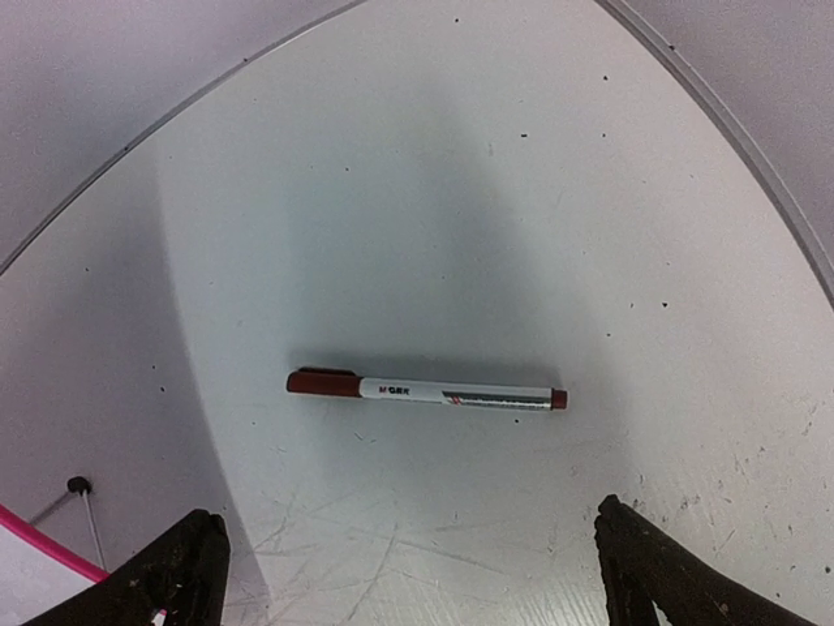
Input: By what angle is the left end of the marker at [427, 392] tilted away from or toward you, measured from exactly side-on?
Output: away from me by 12°
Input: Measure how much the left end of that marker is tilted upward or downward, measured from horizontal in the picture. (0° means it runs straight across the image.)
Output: upward by 5°
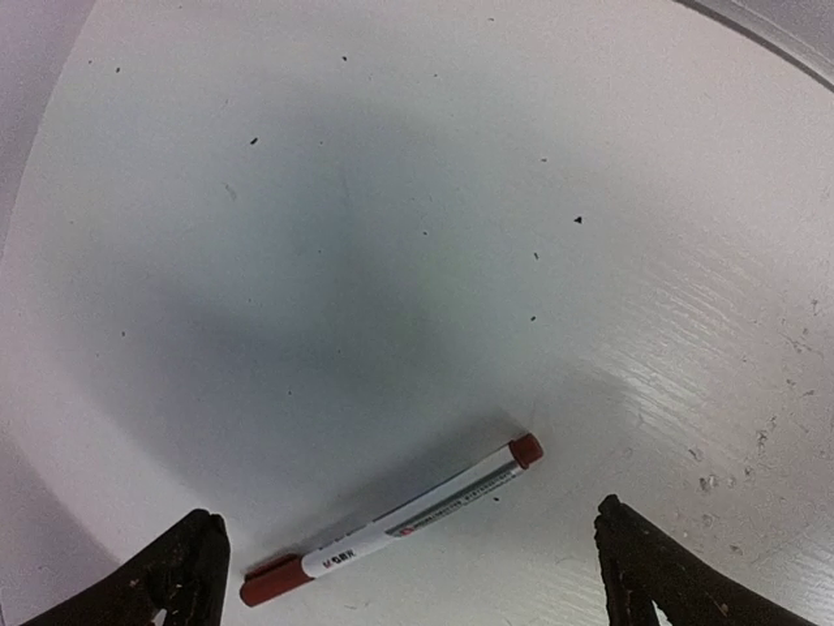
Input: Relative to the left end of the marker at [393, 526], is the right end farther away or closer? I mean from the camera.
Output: closer
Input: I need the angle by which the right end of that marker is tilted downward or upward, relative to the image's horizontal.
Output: upward by 27°
